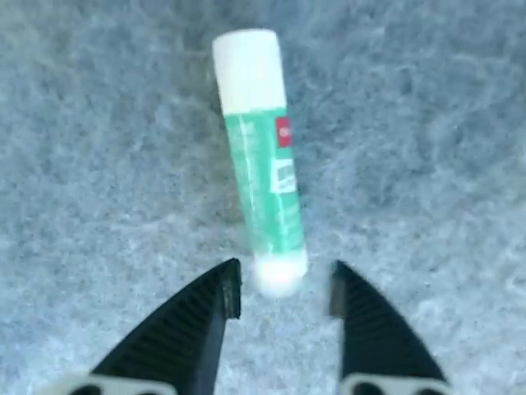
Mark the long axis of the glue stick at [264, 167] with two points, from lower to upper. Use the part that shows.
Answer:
[286, 296] and [241, 30]
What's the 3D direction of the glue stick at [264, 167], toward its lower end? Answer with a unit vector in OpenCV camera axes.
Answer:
[0.16, 0.92, 0.37]
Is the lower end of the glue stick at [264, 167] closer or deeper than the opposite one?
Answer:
deeper
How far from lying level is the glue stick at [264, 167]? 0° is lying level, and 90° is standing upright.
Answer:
1°
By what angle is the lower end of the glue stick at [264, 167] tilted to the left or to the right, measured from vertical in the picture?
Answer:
10° right
